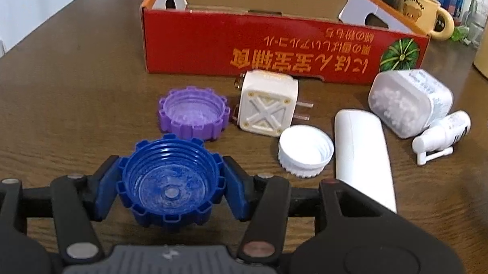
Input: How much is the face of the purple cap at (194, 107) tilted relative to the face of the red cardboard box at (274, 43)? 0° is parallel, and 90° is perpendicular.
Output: 80°
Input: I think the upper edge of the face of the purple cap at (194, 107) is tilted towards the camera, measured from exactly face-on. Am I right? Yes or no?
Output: no
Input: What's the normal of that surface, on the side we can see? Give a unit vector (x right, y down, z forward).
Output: [0.10, -0.59, -0.80]
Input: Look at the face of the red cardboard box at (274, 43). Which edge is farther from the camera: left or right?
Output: right
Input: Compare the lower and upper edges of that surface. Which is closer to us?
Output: upper
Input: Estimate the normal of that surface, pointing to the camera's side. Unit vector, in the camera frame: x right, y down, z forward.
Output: [0.08, 0.69, -0.72]
